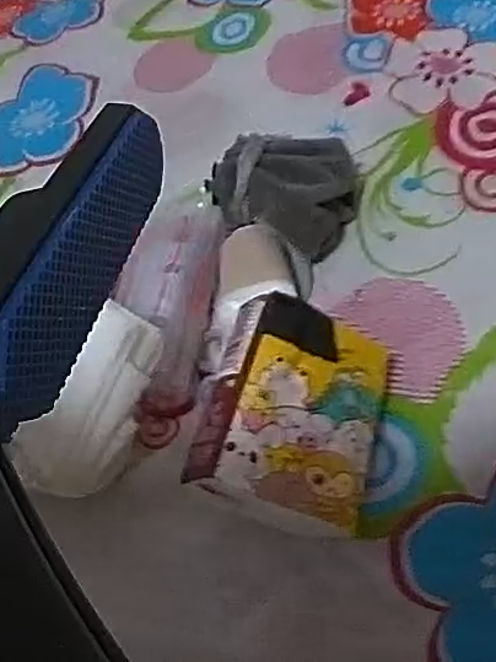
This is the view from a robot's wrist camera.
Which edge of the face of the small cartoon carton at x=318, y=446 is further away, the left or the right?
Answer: the right edge
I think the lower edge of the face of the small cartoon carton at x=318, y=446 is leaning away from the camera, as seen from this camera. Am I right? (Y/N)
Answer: N
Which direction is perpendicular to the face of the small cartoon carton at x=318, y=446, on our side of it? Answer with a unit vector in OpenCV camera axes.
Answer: [0.38, -0.35, -0.86]
